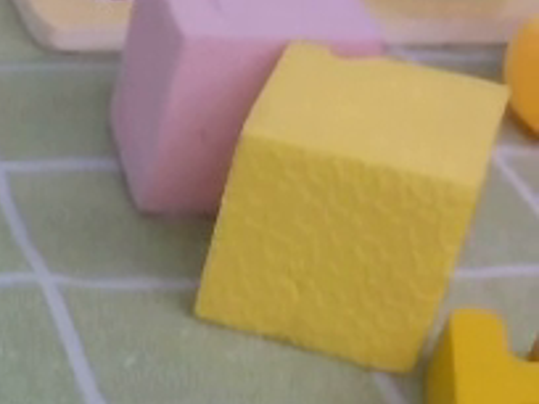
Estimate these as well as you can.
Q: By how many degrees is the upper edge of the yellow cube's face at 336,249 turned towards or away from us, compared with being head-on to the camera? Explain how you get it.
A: Normal (right, down, forward): (-0.20, 0.45, -0.87)
Result: Towards by 29 deg
